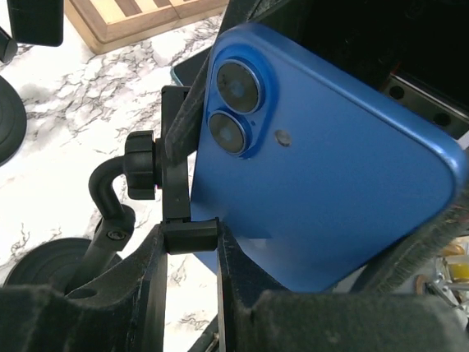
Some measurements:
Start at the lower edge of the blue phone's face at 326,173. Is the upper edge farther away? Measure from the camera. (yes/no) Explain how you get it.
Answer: Normal (right, down, forward): [-0.59, 0.56, -0.58]
Result: No
